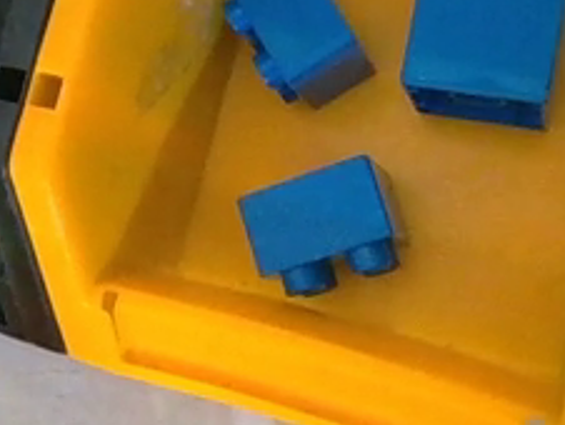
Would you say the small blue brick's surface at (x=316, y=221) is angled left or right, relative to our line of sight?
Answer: left
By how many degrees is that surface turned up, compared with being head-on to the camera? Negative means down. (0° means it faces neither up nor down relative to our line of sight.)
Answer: 5
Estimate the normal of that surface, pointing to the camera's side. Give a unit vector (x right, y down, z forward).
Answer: (-0.25, -0.10, -0.96)
